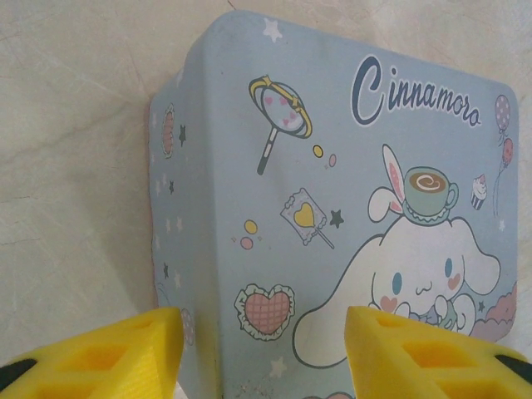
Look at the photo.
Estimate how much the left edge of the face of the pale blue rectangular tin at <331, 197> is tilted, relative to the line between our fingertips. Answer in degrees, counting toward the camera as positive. 32
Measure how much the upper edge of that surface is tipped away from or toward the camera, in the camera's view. 2° toward.
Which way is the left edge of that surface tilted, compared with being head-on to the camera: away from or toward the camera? Toward.
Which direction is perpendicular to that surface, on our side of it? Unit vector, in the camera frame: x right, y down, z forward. (0.55, 0.03, -0.84)
